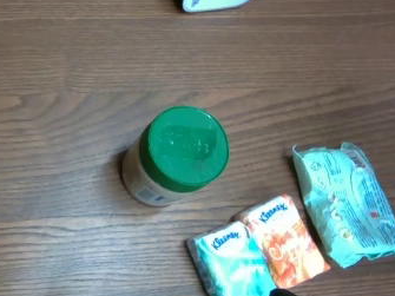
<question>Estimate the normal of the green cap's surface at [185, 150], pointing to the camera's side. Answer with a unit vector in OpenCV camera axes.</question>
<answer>x=0.41, y=-0.31, z=-0.86</answer>
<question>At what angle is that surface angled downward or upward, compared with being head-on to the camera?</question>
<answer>Up by 19 deg</answer>
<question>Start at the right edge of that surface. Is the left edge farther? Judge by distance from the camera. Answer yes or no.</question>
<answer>No</answer>
